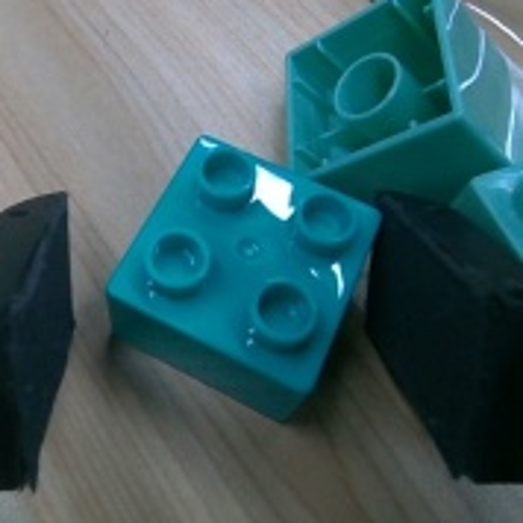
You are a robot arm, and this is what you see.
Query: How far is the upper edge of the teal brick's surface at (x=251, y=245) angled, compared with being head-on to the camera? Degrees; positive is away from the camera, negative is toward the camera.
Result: 24
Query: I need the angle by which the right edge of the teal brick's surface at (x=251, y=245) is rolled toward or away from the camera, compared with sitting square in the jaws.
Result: Toward by 1°.
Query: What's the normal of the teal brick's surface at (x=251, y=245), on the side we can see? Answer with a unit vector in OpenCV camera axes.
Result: [0.12, -0.39, -0.91]
